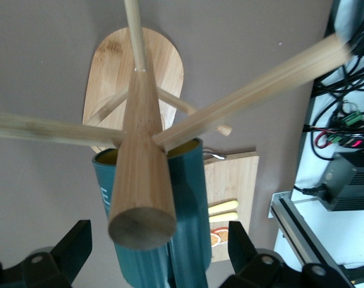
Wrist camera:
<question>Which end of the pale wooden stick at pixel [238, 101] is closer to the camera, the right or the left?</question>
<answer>right</answer>
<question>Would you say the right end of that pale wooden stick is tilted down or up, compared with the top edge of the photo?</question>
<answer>up</answer>
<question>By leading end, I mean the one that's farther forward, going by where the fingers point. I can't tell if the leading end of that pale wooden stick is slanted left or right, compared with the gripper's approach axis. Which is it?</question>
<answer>left</answer>
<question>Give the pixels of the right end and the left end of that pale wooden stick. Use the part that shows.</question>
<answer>[345, 44] and [157, 145]</answer>
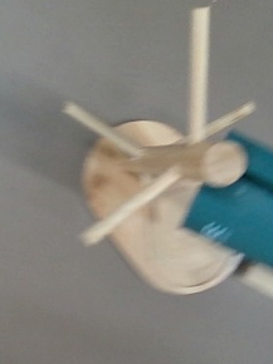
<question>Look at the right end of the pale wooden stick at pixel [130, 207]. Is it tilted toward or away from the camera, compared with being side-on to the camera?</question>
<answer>away</answer>
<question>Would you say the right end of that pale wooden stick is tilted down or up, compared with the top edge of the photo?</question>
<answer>up</answer>
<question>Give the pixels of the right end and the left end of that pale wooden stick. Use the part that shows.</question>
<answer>[179, 170] and [83, 243]</answer>
